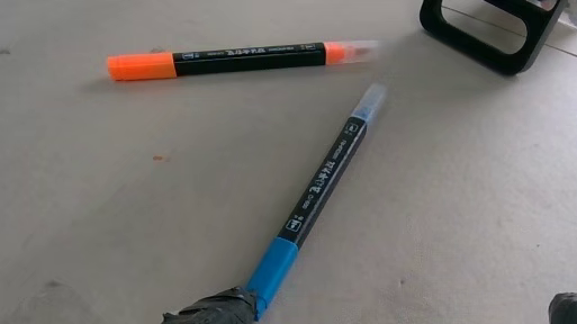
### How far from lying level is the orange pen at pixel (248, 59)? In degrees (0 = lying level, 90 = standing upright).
2°

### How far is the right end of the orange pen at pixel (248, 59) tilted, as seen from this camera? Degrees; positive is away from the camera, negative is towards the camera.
7

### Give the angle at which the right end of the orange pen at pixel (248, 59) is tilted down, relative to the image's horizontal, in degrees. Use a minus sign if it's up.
-4

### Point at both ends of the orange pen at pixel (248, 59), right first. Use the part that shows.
(377, 49) and (108, 70)

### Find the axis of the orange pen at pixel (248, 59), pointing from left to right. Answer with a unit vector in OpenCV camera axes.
[0.98, -0.15, 0.16]

